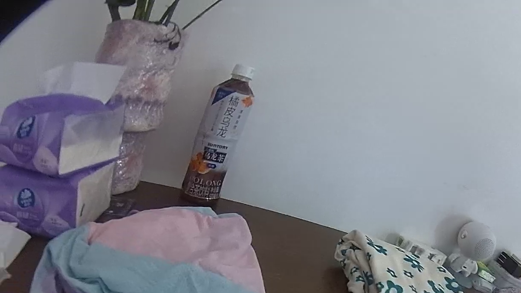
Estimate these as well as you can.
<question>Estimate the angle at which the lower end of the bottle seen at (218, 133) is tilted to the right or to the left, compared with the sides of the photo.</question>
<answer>18 degrees left</answer>
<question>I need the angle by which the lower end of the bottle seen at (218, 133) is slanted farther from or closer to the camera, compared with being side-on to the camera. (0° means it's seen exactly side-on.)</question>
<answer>7 degrees farther</answer>
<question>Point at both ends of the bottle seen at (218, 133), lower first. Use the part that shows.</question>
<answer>(198, 204) and (244, 65)</answer>
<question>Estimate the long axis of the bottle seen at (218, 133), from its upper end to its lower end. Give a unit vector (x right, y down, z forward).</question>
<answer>x=-0.31, y=0.94, z=0.12</answer>
